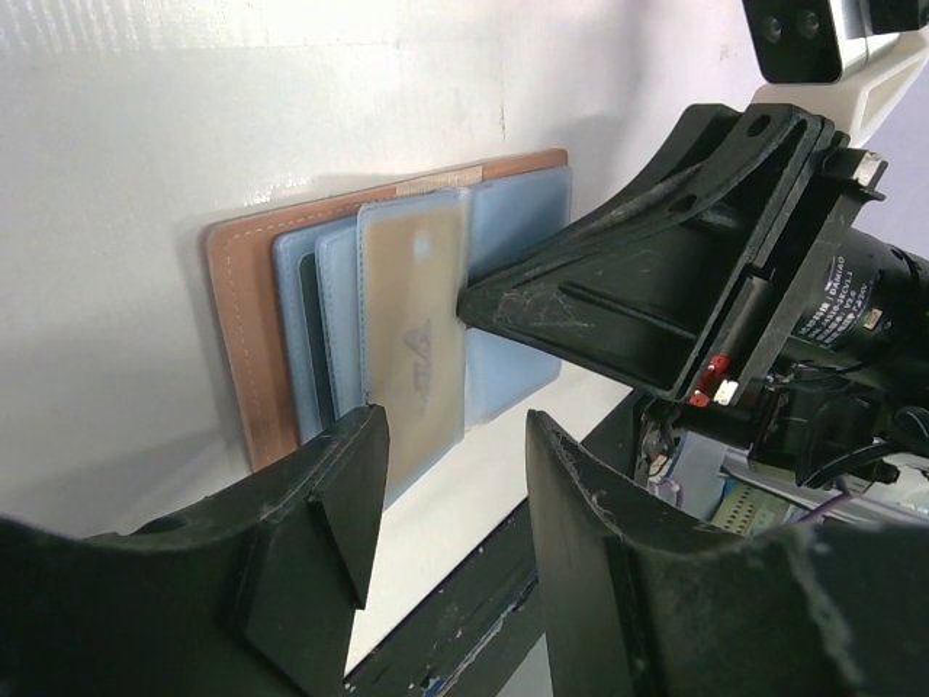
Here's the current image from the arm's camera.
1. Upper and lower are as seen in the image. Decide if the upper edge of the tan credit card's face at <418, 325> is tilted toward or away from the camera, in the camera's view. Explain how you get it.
Normal (right, down, forward): x=0.80, y=0.26, z=-0.54
Result: toward the camera
